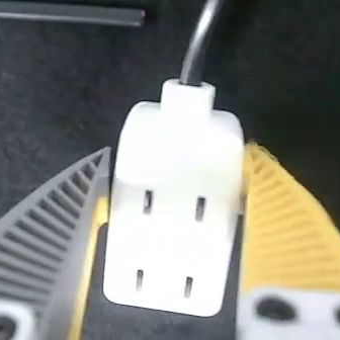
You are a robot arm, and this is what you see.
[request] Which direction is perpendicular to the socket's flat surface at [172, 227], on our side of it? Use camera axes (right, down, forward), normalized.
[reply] x=-0.04, y=0.37, z=-0.93
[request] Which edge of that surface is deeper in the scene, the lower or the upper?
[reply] The lower edge
